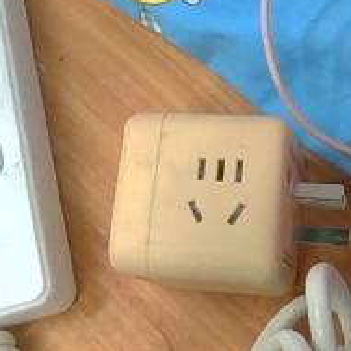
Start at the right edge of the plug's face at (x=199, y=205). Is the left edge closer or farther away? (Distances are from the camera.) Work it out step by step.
Normal (right, down, forward): [-0.25, -0.22, -0.94]
Result: farther away
